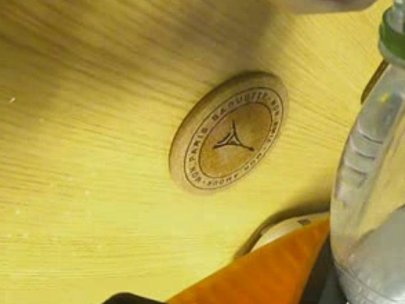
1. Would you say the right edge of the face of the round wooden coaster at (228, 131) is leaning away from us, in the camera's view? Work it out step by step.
Normal (right, down, forward): [0.65, 0.56, -0.51]
Result: Yes
